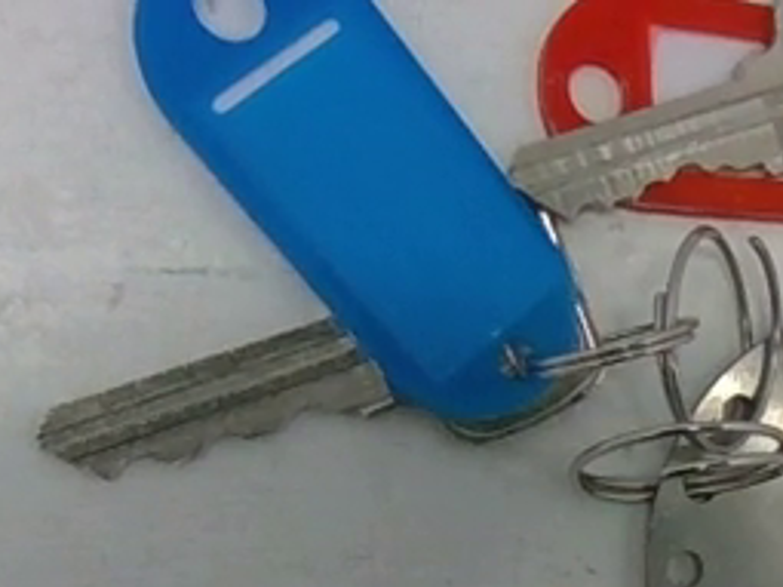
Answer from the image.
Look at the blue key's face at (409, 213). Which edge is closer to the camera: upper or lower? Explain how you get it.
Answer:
Normal (right, down, forward): [0.16, -0.14, -0.98]
Result: the lower edge
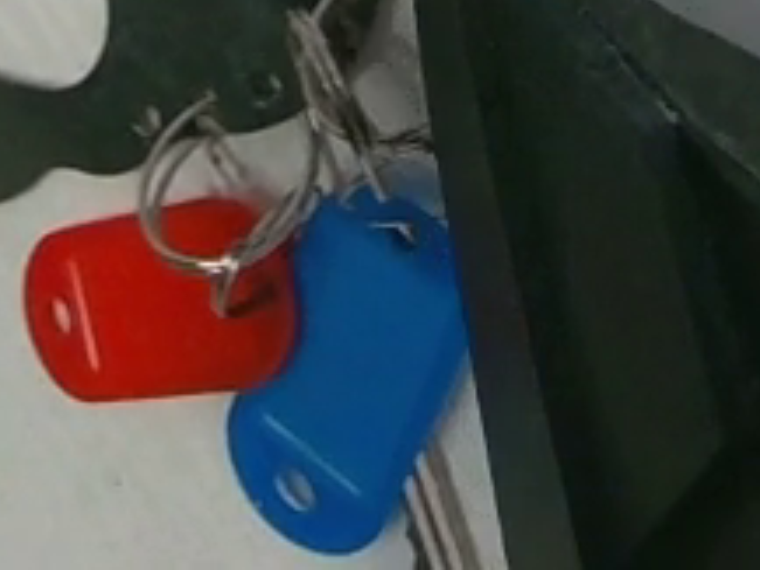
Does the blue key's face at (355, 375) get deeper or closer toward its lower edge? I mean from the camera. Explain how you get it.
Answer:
Normal (right, down, forward): [-0.53, 0.32, -0.79]
Result: deeper
